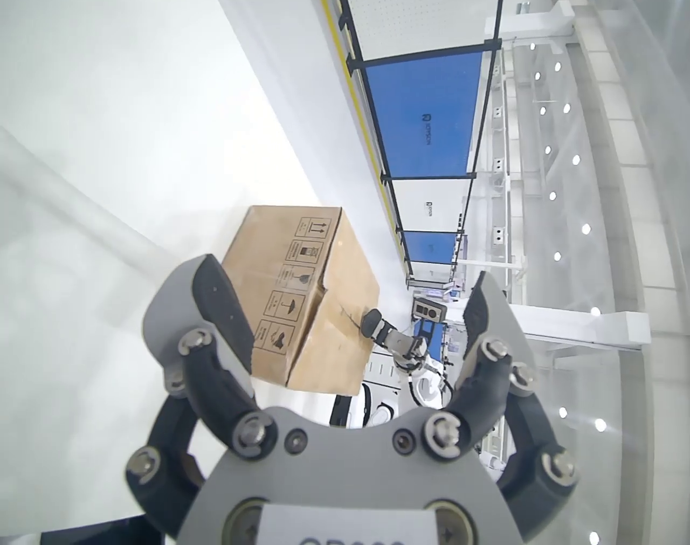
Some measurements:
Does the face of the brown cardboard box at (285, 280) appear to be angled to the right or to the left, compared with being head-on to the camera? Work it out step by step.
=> Normal (right, down, forward): [-0.28, -0.43, -0.86]
Result: Left.
